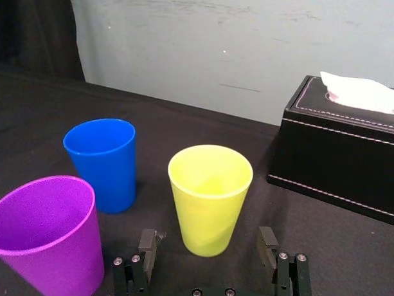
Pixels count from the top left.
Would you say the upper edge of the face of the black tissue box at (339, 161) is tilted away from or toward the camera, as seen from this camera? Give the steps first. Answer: Normal (right, down, forward): (-0.48, 0.48, -0.73)
Result: Toward
